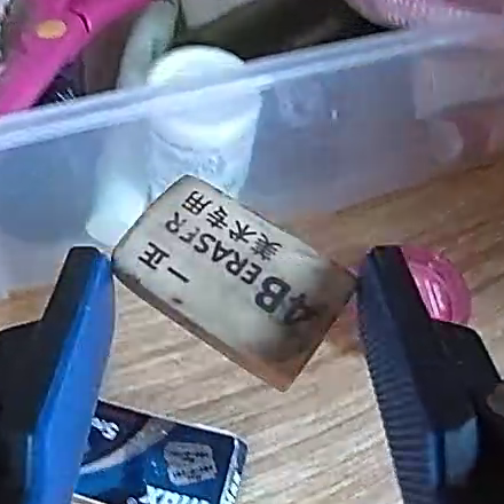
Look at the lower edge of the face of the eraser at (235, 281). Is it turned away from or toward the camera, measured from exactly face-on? Toward the camera.
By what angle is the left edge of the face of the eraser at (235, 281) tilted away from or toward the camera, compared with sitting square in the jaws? Away from the camera by 1°.
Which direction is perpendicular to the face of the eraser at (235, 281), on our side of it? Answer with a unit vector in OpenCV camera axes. (0.01, -0.36, -0.93)
